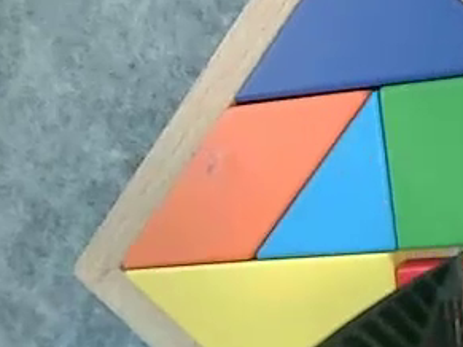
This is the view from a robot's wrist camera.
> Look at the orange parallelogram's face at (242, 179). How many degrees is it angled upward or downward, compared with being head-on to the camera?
8° downward
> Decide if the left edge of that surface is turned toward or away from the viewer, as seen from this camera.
Away from the viewer
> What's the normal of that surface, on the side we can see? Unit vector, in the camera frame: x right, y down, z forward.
(-0.55, 0.11, -0.83)
